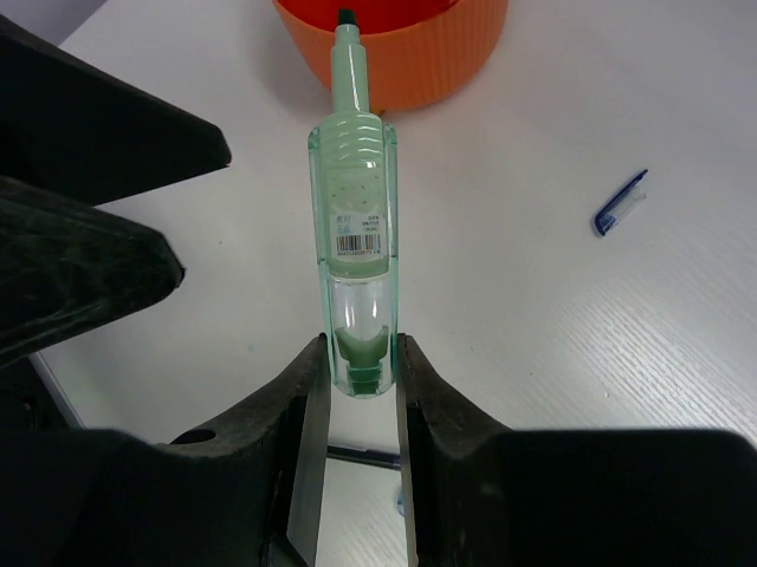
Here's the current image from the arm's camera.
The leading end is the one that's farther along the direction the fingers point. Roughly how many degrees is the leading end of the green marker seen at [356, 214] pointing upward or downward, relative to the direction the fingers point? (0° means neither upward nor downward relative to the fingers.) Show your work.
Ends: upper [344, 9]; lower [367, 397]
Axis, lower to upper (right, down, forward): (-0.06, -1.00, -0.05)
Fingers: (0.00, -0.76, 0.65)
Result: 43° up.
